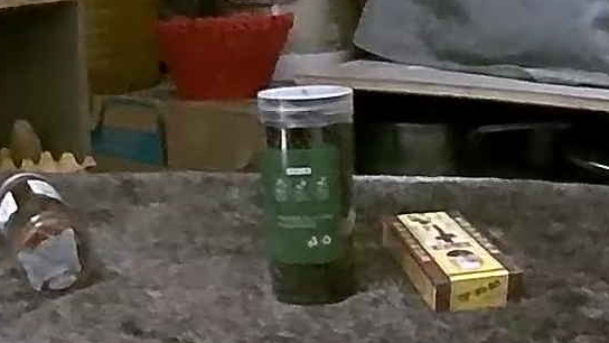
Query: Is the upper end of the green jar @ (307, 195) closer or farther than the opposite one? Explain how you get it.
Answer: Ends: upper (309, 86); lower (309, 305)
Axis, lower to upper (right, down, forward): x=0.00, y=-0.98, z=-0.20
Result: closer
